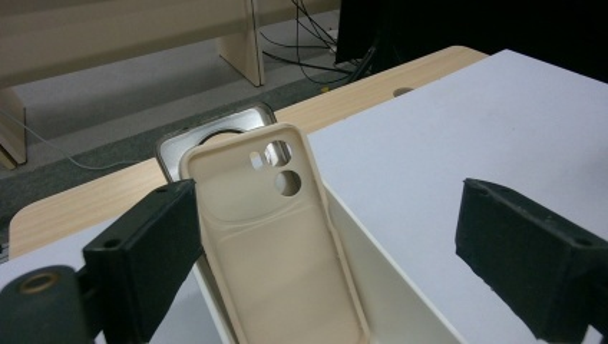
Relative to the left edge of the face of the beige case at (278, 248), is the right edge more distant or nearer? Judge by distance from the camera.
More distant
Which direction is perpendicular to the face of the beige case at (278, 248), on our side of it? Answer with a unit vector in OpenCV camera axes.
(0.29, -0.09, -0.95)
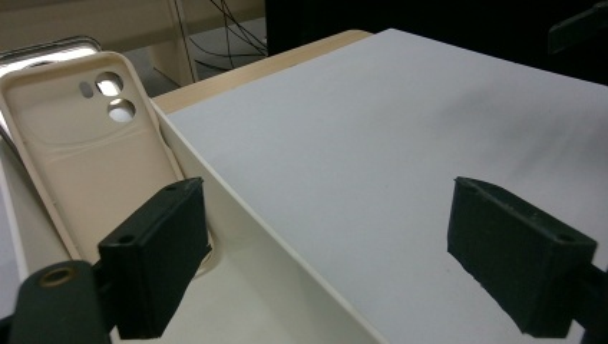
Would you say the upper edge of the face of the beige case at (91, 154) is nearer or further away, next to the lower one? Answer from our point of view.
Further away
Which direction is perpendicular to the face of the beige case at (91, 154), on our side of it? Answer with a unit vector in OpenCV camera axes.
(0.38, -0.18, -0.91)
